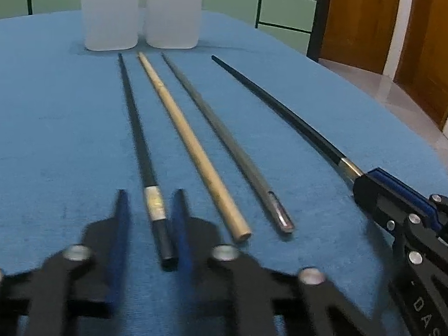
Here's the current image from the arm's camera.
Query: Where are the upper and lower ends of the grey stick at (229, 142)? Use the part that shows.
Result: (162, 54) and (291, 232)
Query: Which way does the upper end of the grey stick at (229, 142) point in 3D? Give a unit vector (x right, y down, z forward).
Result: x=-0.39, y=-0.63, z=0.67
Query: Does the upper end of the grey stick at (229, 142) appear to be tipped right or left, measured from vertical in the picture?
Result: left
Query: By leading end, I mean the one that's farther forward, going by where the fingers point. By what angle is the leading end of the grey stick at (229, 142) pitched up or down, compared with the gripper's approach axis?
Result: up by 18°
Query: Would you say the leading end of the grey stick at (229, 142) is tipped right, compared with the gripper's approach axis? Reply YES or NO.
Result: NO
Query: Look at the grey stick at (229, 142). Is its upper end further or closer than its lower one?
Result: further
